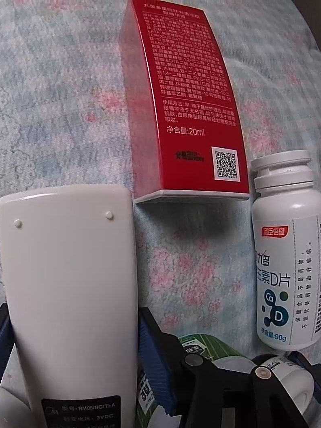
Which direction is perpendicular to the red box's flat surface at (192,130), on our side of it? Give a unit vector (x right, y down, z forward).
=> x=0.33, y=-0.04, z=-0.94
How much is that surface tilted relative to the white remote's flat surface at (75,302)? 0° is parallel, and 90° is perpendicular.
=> 1°
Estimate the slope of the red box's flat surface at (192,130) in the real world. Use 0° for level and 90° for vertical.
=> 4°
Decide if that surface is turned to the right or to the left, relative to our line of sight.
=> To the right
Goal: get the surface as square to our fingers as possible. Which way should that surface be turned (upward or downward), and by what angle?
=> Turn it 9° downward
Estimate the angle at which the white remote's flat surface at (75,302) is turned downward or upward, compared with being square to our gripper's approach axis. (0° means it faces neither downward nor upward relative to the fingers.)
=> 9° upward
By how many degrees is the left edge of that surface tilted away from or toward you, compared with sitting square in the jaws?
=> 2° away from me
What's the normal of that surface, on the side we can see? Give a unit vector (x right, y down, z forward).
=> x=0.32, y=-0.04, z=-0.95
